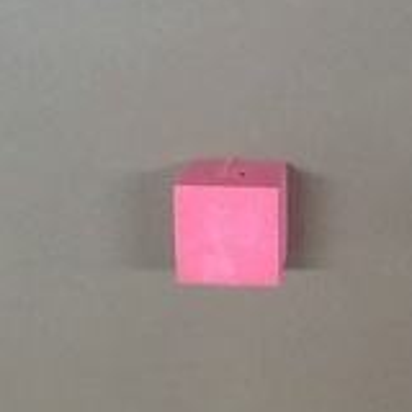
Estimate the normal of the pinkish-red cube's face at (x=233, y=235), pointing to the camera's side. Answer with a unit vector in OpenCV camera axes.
[-0.17, 0.28, -0.95]
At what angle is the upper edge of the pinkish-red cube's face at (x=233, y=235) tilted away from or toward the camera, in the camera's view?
18° toward.
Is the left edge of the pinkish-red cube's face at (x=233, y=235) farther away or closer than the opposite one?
Farther away.
